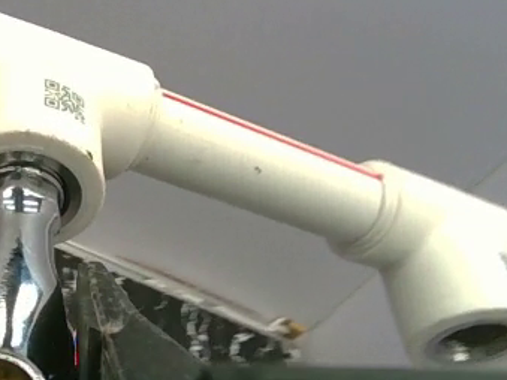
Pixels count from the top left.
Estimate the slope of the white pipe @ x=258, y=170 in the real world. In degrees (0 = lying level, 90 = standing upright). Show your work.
Ends: right x=377, y=217; left x=148, y=127
Axis, left to right (right, down, forward): (0.77, 0.30, 0.56)
Up: (0.56, -0.69, -0.46)
Result: 2 degrees

